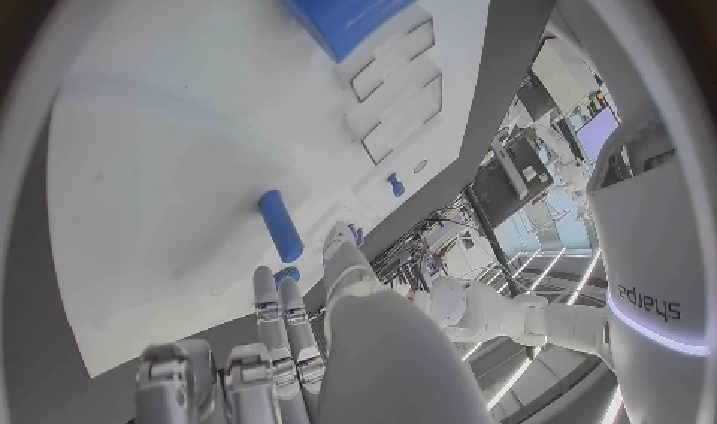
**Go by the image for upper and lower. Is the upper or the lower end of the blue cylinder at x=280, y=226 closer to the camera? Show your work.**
Ends: upper x=265, y=193; lower x=295, y=258
Axis, lower to upper (right, down, forward): (-0.54, -0.77, 0.35)
Result: Lower.

